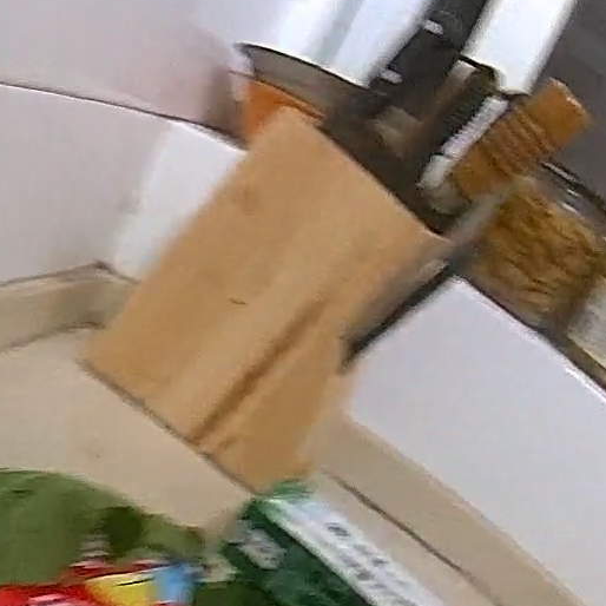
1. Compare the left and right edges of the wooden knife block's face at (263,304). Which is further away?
Left
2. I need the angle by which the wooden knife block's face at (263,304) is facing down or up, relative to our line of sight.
Down by 1 degree
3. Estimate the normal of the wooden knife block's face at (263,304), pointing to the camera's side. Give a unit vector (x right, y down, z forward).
(-0.33, 0.02, -0.94)
